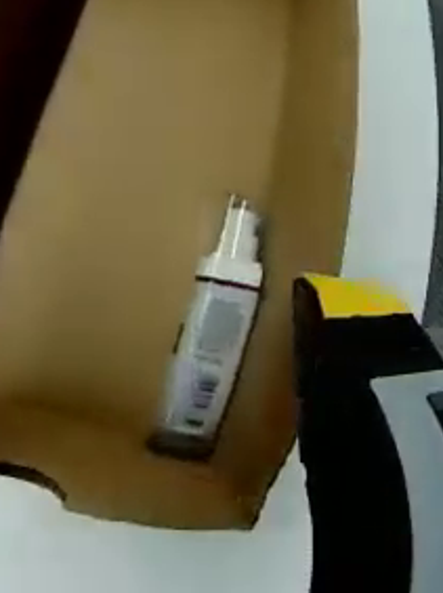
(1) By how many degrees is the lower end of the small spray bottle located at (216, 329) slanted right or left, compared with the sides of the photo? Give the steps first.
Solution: Ends: lower (174, 455); upper (248, 198)
Result: 16 degrees left.
